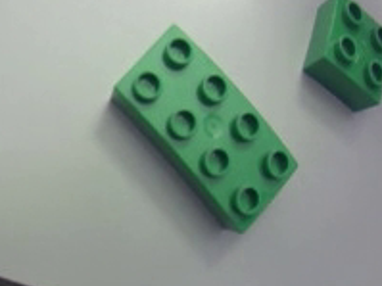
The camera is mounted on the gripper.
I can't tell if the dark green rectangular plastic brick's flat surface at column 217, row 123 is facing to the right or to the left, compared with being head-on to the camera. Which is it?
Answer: Right
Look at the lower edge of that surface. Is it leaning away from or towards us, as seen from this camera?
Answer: Towards
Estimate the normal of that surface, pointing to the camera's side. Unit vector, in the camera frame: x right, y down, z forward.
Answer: [0.25, -0.12, -0.96]
